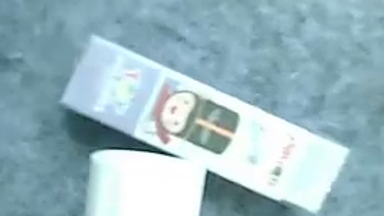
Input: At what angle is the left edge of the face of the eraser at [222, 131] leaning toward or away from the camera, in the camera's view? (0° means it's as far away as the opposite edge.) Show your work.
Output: Normal (right, down, forward): [0.02, 0.05, -1.00]
Result: 4° toward
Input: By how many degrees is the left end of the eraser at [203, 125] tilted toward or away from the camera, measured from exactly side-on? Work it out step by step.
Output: Ends: left [77, 62]; right [331, 189]
Axis, right to left (right, down, forward): [-0.89, -0.45, -0.04]
Result: 4° toward
